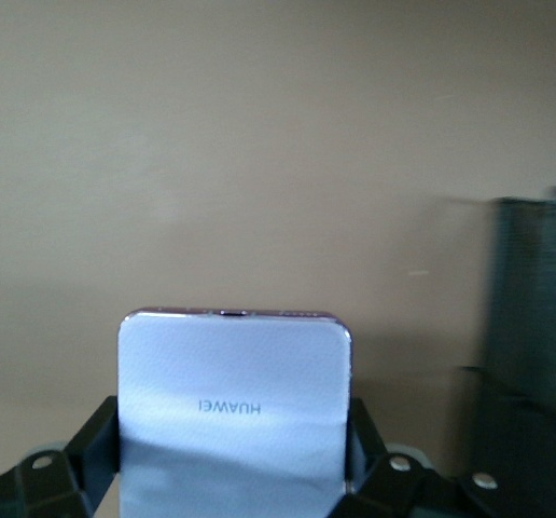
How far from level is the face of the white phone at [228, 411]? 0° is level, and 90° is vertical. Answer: 5 degrees
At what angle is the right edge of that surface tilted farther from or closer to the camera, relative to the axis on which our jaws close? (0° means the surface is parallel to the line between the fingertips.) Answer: 4 degrees closer
